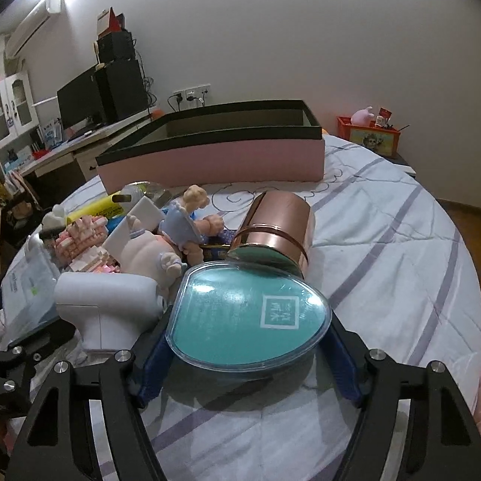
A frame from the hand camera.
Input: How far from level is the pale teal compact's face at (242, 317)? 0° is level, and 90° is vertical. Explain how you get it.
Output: Normal (right, down, forward): [-0.05, -0.69, -0.72]
Up: [-0.14, -0.75, -0.65]
Result: 7 deg
